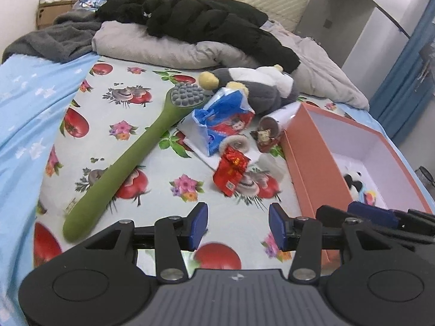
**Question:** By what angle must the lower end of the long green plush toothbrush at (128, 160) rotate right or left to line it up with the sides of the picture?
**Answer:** turn it right by 40 degrees

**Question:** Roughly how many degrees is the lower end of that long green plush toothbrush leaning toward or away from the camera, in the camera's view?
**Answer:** toward by 42 degrees

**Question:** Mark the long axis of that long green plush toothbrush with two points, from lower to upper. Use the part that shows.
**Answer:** (68, 241) and (199, 84)

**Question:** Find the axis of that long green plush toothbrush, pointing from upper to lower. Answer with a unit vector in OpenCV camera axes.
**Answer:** [-0.29, 0.64, -0.71]

